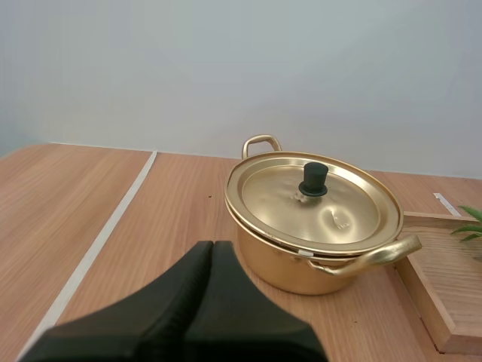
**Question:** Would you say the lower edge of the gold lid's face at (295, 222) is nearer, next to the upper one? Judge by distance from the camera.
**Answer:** yes

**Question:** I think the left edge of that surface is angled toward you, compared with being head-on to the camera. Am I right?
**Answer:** yes

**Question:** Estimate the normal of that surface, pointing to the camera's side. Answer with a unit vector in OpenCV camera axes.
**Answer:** (0.08, -0.83, -0.54)

